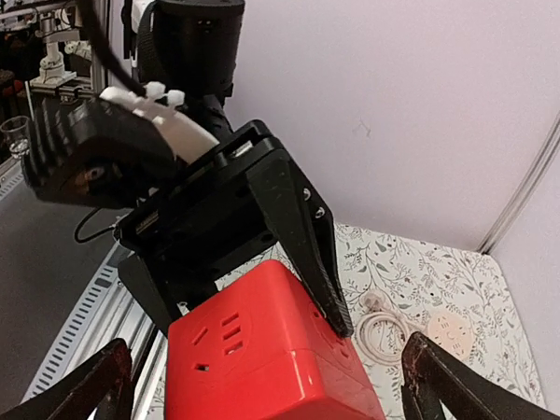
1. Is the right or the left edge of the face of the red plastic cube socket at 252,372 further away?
left
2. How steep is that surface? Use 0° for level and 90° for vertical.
47°
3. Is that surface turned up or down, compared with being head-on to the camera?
up
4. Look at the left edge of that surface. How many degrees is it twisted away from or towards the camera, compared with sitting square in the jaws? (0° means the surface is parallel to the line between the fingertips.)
36° away
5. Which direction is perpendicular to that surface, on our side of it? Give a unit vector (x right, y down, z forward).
[-0.58, -0.65, -0.49]
